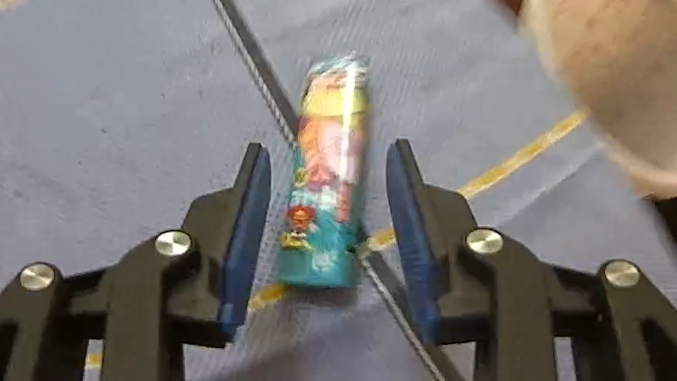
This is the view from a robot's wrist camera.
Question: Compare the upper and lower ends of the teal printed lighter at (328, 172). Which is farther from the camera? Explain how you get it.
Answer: Ends: upper (340, 52); lower (315, 290)
Axis, lower to upper (right, down, forward): [0.08, -0.94, 0.33]
Result: Upper

